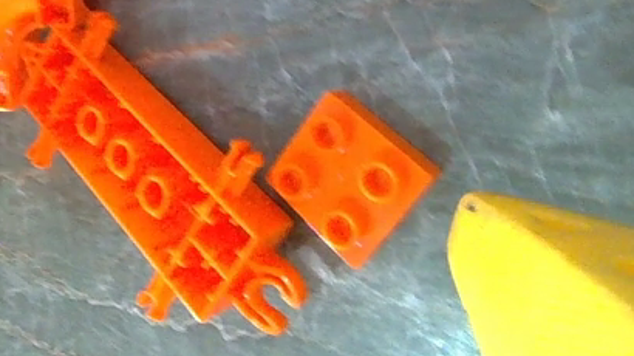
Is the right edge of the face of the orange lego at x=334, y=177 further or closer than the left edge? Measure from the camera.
Closer.
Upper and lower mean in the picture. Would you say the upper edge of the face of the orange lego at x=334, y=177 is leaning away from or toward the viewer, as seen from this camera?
Toward.
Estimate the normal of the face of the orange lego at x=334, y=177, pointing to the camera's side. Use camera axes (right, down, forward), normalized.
x=-0.41, y=0.16, z=-0.90
